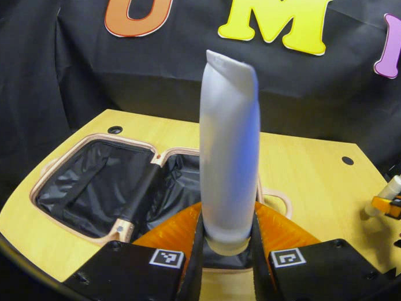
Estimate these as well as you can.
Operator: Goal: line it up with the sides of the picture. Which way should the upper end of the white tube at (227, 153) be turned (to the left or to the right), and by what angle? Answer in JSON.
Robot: {"turn": "left", "degrees": 1}
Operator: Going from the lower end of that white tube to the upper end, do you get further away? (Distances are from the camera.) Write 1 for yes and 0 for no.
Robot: 0
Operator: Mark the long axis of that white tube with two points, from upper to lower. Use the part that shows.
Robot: (229, 50) and (226, 255)
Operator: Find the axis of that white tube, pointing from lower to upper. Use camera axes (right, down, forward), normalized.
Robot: x=-0.03, y=-0.94, z=-0.35
